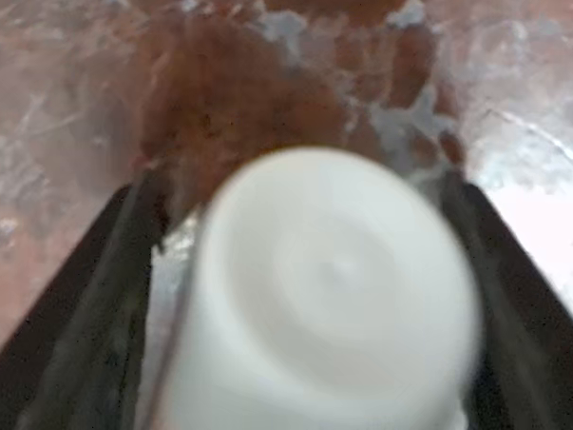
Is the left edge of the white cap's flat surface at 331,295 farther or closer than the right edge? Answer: closer
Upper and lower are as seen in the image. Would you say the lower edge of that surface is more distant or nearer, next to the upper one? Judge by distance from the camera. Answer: nearer
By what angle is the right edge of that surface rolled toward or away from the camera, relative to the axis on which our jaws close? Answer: 10 deg away
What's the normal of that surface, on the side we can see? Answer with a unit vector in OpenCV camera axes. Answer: x=0.16, y=-0.43, z=-0.89
